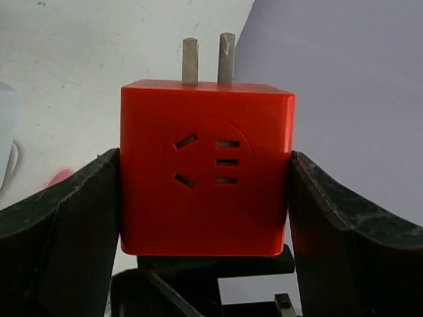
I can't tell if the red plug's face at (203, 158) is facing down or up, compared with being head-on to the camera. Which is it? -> down
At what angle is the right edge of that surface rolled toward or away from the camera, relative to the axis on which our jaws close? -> away from the camera by 6 degrees
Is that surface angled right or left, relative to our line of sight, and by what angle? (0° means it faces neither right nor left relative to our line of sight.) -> right by 3 degrees
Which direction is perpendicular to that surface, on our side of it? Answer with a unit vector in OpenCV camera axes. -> (0.07, 0.28, -0.96)
